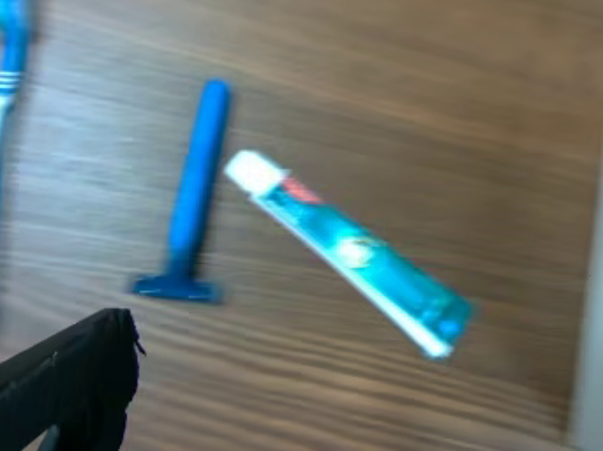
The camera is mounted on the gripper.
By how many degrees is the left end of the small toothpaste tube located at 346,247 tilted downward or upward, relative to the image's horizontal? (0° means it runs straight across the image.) Up by 39°
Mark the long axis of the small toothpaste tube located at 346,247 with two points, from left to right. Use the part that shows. 234,156 and 460,338
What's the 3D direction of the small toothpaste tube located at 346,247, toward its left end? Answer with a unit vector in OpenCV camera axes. [-0.77, -0.63, -0.04]
